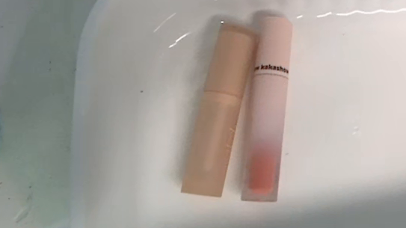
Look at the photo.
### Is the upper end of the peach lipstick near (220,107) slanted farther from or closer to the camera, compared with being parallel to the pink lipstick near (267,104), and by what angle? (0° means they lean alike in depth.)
6 degrees closer

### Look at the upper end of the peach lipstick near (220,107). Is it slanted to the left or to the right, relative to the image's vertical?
right

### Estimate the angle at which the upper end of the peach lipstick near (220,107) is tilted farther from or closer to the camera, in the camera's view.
6 degrees farther

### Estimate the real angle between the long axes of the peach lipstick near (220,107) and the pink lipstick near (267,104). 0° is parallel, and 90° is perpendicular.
9 degrees

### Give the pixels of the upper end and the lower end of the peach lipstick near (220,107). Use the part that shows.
(239,25) and (199,195)

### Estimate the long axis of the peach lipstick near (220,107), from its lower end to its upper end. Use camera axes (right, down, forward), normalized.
x=0.21, y=-0.97, z=0.08

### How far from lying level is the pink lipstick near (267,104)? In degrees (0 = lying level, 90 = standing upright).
2 degrees

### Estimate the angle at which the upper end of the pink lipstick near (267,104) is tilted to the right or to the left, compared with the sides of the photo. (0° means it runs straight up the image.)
5 degrees right

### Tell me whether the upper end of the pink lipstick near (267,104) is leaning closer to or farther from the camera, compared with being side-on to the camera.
farther

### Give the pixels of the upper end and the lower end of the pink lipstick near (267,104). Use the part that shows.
(275,13) and (259,201)

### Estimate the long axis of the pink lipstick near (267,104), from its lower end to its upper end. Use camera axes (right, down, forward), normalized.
x=0.10, y=-0.98, z=0.19

